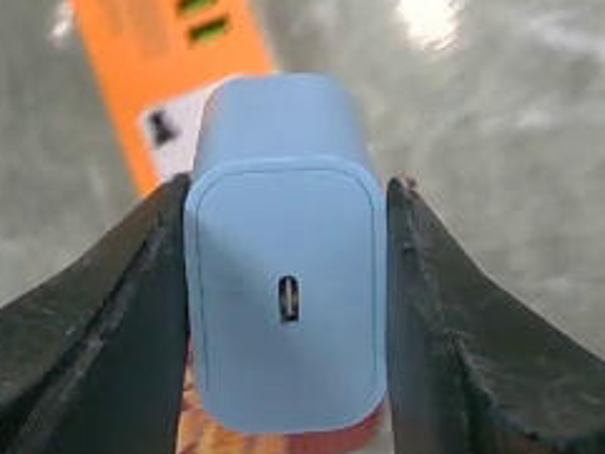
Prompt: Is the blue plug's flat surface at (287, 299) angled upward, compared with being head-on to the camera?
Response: nope

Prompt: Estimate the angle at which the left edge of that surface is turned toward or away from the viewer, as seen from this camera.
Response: 3 degrees toward the viewer

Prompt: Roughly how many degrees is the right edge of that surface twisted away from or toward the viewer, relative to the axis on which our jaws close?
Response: 5 degrees away from the viewer

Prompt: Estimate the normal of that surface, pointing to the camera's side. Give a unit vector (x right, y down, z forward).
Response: (0.06, 0.36, -0.93)

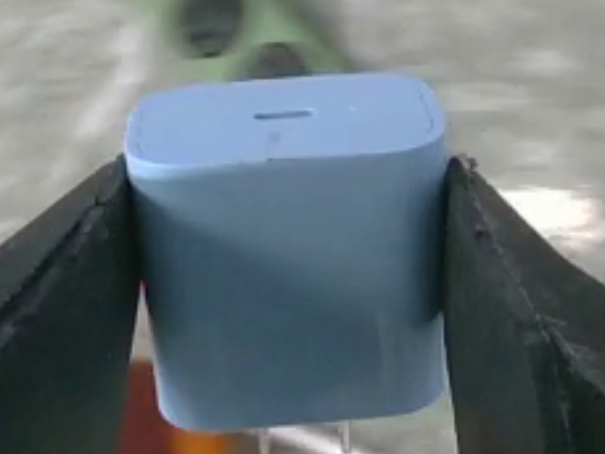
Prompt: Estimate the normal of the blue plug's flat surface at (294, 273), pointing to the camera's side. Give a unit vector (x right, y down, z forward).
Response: (0.02, 0.48, -0.88)

